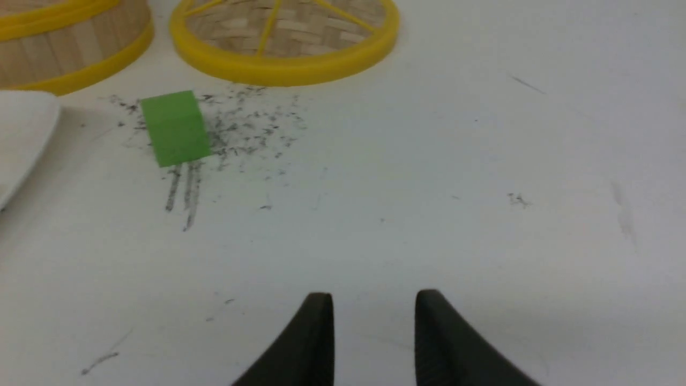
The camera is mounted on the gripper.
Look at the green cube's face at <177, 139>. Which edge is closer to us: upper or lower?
The upper edge
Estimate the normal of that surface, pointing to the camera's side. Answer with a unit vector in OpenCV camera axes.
x=0.37, y=0.55, z=-0.75
